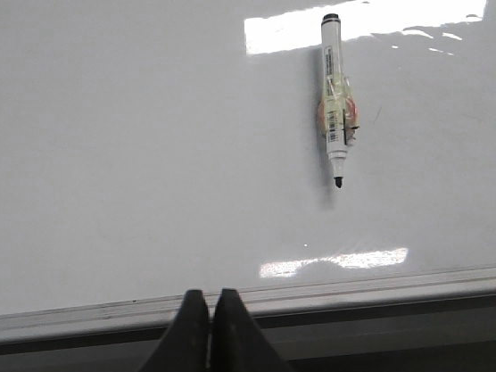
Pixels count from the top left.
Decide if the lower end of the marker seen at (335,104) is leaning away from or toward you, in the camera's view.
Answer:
toward
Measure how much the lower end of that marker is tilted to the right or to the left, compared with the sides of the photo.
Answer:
4 degrees right
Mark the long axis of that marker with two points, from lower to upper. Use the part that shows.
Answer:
(342,187) and (329,14)
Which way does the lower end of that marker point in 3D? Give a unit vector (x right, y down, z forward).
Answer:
(0.04, 0.98, -0.18)
